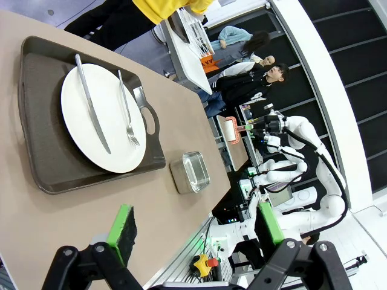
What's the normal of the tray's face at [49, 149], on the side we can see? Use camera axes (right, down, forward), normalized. (0.86, -0.32, -0.40)
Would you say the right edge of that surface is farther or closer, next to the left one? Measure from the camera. Farther
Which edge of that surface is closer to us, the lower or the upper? Lower
